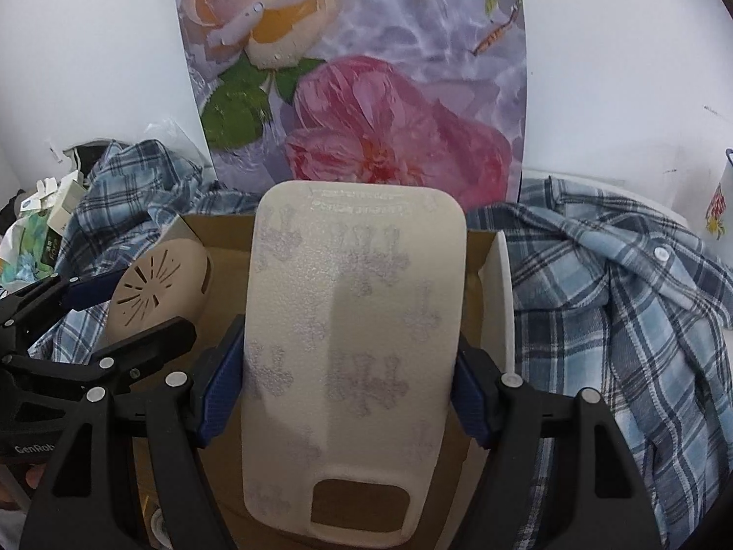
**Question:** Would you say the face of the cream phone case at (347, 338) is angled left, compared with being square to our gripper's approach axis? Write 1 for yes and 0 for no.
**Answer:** 1

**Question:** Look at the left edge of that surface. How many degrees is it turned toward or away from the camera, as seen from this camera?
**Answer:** away by 8 deg

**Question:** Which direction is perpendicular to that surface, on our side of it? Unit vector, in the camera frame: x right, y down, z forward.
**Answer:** x=-0.09, y=-0.10, z=-0.99

